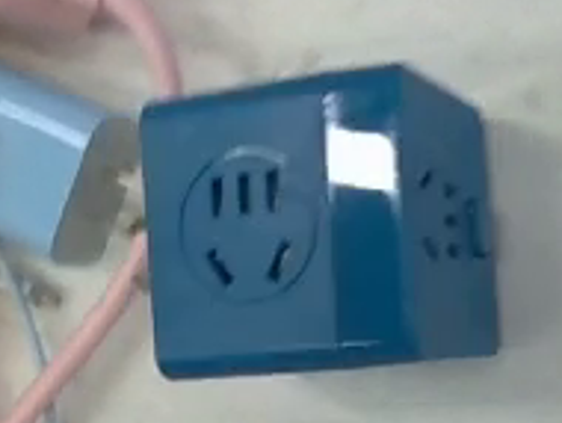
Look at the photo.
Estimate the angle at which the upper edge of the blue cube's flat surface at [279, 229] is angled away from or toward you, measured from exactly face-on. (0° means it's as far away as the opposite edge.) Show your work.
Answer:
Normal (right, down, forward): [-0.45, -0.06, -0.89]
Result: Away from me by 3 degrees
